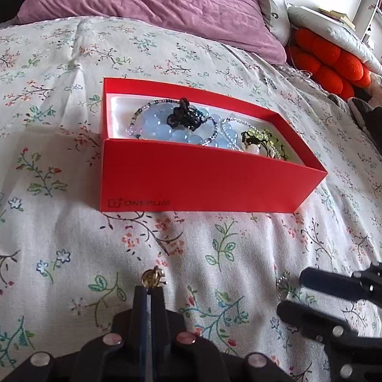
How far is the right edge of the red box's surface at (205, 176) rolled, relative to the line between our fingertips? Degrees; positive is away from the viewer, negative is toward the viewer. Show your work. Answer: Normal (right, down, forward): (0.26, 0.73, -0.63)
Line between the fingertips: (0.98, 0.03, 0.20)
Result: 9
